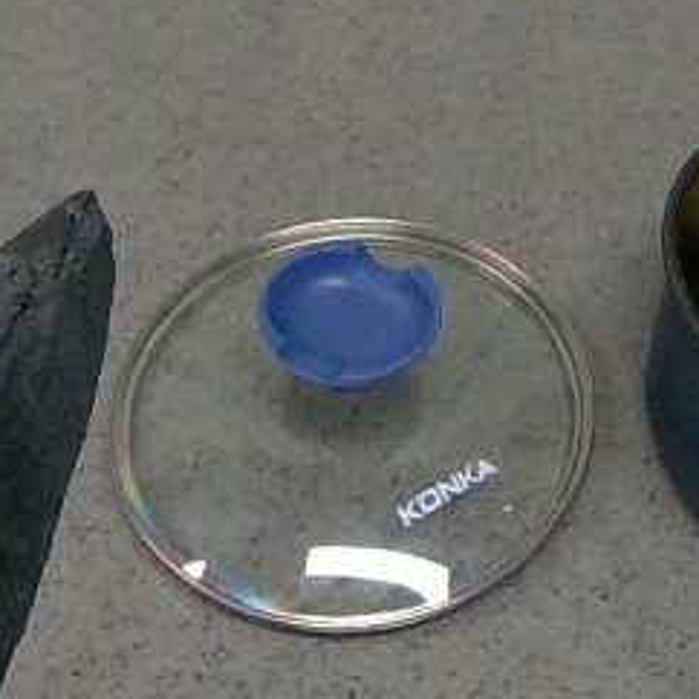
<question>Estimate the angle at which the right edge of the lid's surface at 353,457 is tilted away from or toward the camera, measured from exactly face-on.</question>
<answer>0°</answer>
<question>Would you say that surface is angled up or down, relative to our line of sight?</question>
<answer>Up</answer>
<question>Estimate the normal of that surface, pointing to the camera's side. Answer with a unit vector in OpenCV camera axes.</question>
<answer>x=-0.01, y=-0.65, z=-0.76</answer>
